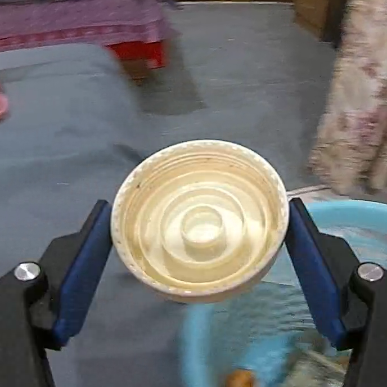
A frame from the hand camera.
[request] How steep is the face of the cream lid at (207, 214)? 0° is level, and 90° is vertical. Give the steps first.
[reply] Normal (right, down, forward): (-0.23, -0.45, -0.86)
Up: (0.00, -0.66, -0.75)
Result: 19 deg
